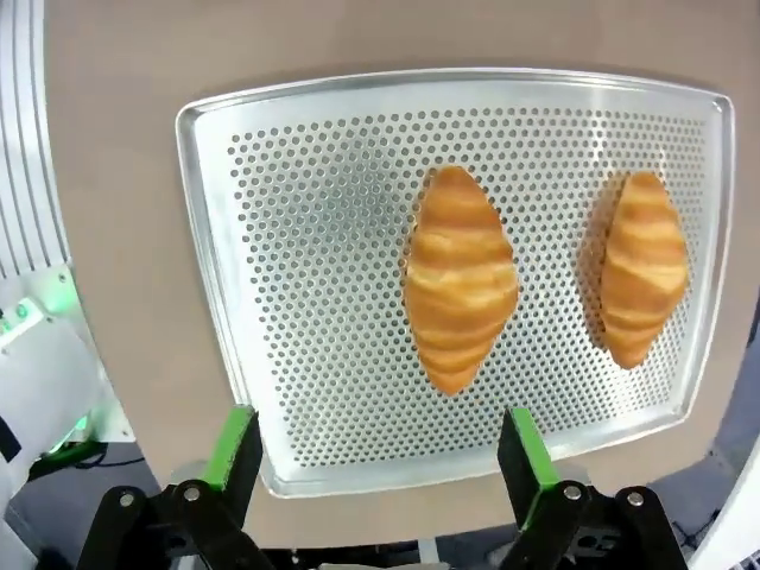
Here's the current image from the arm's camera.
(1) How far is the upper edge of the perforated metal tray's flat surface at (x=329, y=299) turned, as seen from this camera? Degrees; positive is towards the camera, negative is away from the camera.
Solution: 22
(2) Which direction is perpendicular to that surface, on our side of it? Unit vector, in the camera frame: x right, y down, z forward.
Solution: (0.06, 0.34, -0.94)
